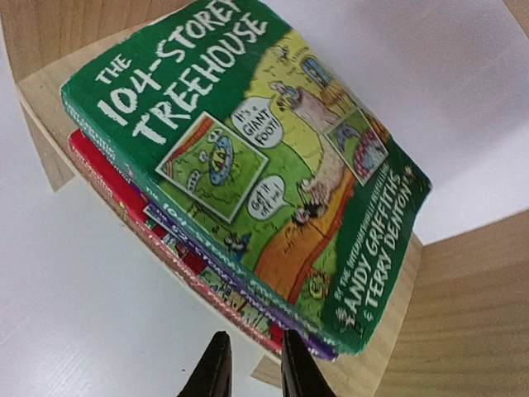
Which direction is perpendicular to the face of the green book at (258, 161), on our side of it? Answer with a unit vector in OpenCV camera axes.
[0.42, -0.24, -0.87]
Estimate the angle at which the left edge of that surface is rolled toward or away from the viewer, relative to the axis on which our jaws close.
toward the viewer by 24 deg
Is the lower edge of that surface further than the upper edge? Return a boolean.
false
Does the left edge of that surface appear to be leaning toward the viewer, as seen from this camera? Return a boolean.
true
